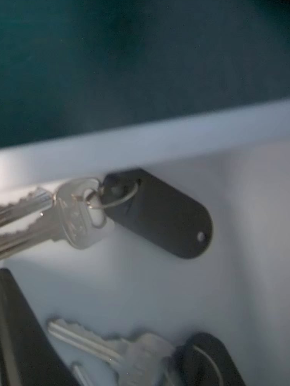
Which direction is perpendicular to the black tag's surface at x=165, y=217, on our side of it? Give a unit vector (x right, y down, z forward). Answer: x=0.59, y=0.08, z=-0.81
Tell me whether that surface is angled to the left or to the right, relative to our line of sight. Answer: right
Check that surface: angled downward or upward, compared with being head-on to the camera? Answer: down
